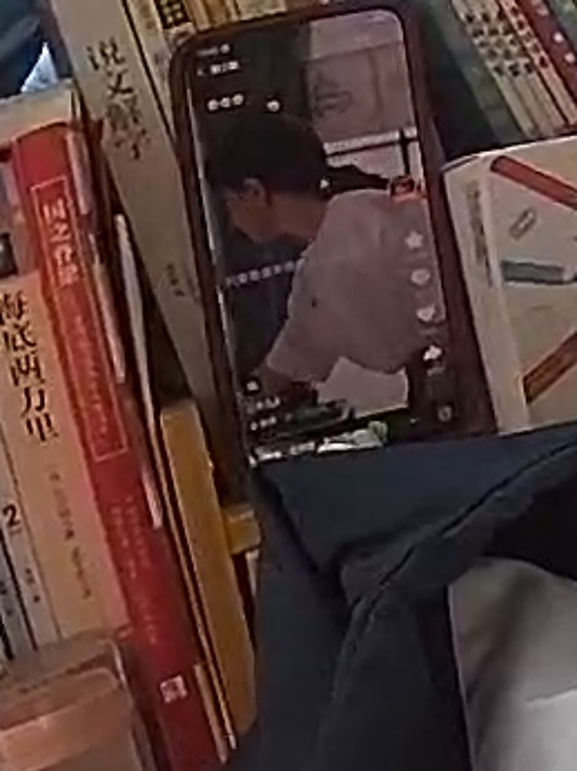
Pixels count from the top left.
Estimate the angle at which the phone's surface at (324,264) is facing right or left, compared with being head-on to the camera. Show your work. Normal (right, down, forward): [0.05, -0.14, -0.99]
Result: Right by 4°
